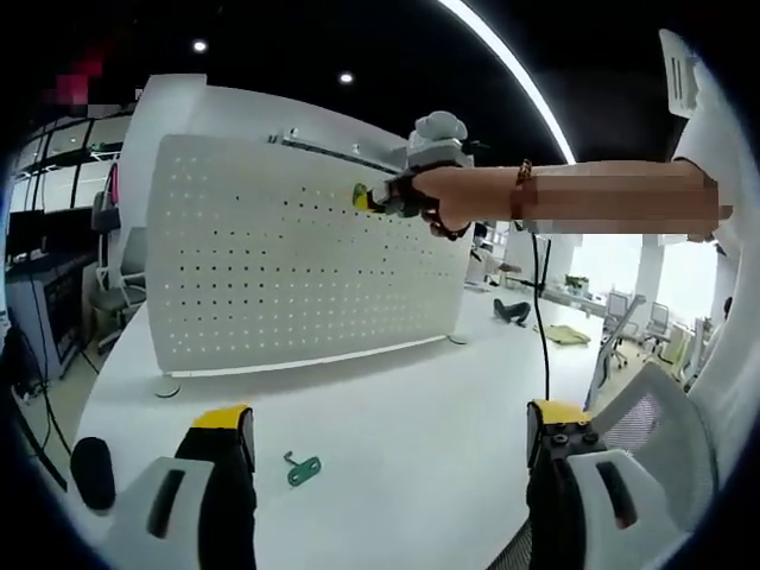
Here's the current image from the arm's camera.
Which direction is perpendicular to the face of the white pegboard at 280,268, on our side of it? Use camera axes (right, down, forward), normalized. [0.59, 0.24, -0.77]
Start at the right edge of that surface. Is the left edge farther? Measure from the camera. No.
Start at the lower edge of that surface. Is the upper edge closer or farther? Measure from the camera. Closer.
